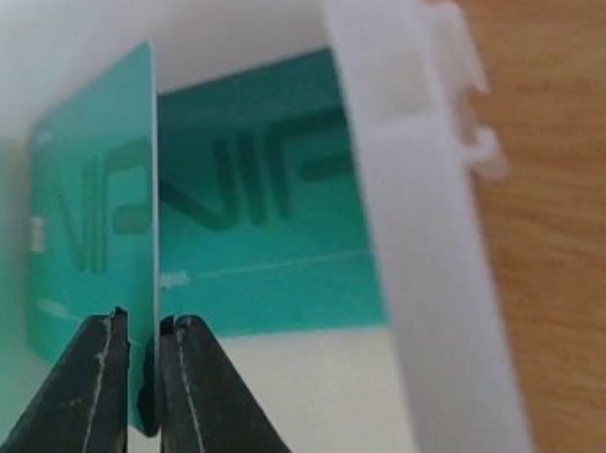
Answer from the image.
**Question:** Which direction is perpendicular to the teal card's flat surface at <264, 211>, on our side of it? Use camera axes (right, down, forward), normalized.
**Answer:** x=-0.29, y=0.02, z=-0.96

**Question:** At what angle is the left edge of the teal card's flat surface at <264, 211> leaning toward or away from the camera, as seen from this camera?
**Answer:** 20° away from the camera.

